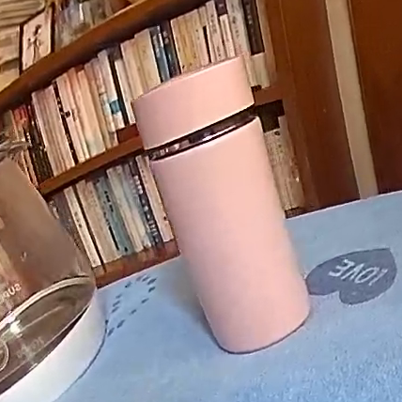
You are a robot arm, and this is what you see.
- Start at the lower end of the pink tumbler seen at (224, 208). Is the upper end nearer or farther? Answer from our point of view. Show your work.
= Ends: upper (183, 74); lower (275, 342)
Axis, lower to upper (right, down, forward): x=-0.37, y=-0.90, z=-0.21
Result: Nearer.
